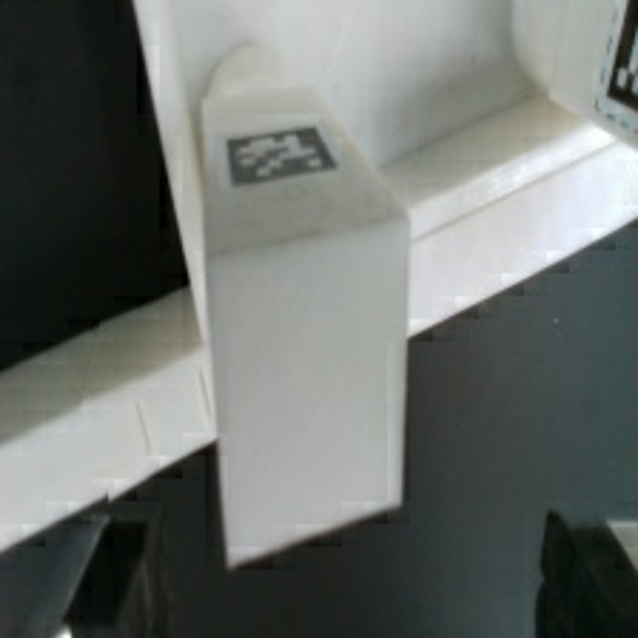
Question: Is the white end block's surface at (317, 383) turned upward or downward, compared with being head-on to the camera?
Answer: down

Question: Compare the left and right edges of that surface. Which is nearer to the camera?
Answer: left

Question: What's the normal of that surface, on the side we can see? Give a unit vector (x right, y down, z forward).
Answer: (0.24, 0.38, -0.89)

